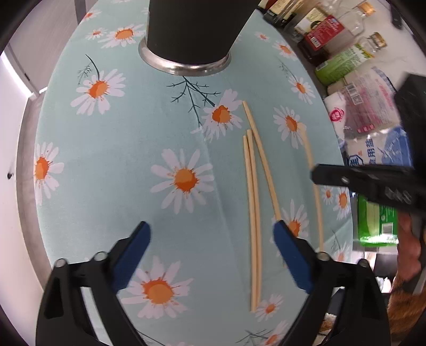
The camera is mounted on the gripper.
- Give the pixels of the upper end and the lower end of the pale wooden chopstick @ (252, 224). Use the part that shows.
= (244, 135) and (253, 311)
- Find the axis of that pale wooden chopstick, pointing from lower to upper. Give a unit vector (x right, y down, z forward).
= [-0.07, -0.98, 0.16]
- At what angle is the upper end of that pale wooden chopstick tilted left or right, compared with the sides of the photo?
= 3° left
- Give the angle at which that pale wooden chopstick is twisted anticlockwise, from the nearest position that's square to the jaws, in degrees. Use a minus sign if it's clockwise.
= 5
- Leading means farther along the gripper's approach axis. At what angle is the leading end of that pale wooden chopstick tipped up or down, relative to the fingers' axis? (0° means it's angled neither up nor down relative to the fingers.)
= 67° up
